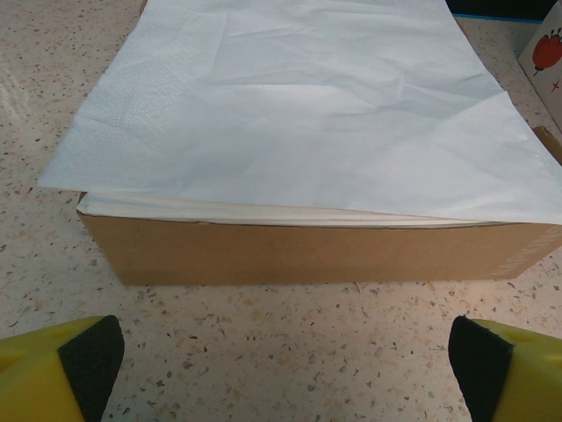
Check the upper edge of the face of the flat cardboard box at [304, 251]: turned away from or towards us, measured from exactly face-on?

towards us

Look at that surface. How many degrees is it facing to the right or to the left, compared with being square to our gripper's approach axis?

to the right by 4°

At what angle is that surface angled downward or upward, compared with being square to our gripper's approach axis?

downward by 28°

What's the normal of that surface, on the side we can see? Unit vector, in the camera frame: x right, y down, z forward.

[0.04, 0.82, -0.57]

